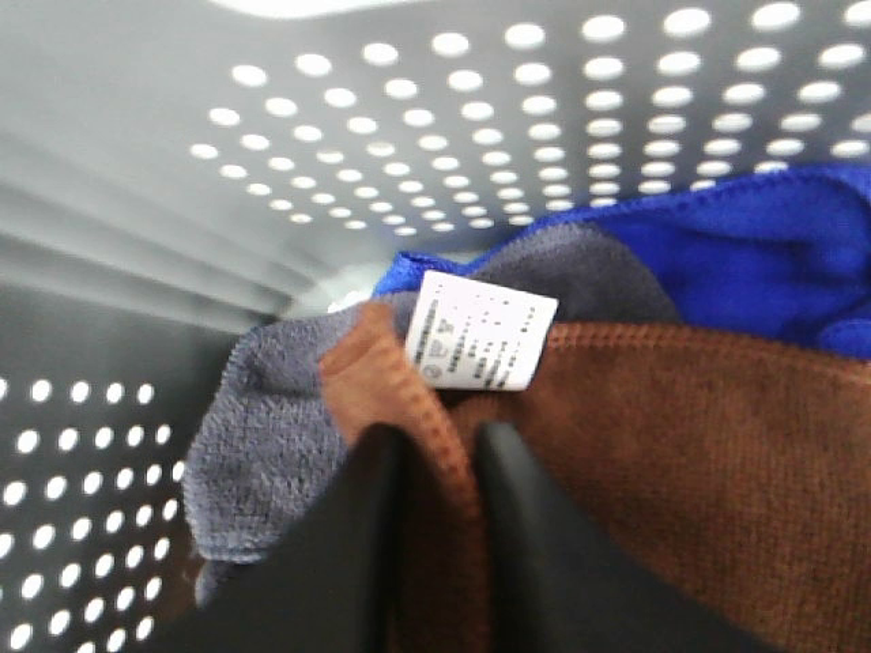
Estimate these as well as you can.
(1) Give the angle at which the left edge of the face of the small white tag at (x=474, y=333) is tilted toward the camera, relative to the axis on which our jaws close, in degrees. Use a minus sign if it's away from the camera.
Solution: 10
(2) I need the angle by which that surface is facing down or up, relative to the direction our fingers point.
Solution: Down by 7 degrees
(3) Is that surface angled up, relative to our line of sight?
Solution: No
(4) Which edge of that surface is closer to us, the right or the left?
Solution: The left edge
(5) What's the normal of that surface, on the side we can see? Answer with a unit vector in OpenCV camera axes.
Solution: x=0.18, y=0.51, z=-0.84
